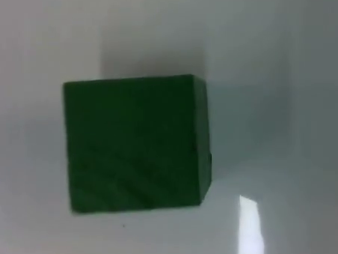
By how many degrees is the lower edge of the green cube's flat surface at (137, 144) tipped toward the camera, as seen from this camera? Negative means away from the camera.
-2

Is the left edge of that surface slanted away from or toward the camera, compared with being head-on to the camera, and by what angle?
16 deg away

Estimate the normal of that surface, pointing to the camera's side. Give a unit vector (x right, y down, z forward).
[-0.20, -0.01, -0.98]

